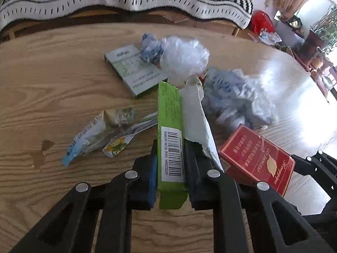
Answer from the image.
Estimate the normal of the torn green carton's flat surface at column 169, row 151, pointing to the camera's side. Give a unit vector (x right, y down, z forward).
(0.25, -0.61, -0.75)
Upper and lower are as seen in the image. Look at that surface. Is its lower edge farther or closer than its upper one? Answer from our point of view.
Closer
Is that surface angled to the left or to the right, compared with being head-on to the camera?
To the right
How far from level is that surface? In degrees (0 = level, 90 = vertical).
10 degrees
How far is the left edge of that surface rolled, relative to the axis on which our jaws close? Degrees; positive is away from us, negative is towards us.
-14
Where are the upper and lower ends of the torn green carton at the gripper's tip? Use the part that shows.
column 169, row 81 and column 171, row 209
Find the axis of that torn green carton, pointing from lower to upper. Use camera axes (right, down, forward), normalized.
(-0.01, -0.78, 0.62)
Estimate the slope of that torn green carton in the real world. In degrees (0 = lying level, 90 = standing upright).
10 degrees
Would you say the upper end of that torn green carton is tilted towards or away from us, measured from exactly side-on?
Away from us
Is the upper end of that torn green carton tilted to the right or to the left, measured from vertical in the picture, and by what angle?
To the left by 1 degree
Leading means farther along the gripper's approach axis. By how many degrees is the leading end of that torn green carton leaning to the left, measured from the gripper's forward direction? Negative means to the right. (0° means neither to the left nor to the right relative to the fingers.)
0
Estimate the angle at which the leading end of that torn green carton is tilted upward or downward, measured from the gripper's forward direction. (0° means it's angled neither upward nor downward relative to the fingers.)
Upward by 28 degrees
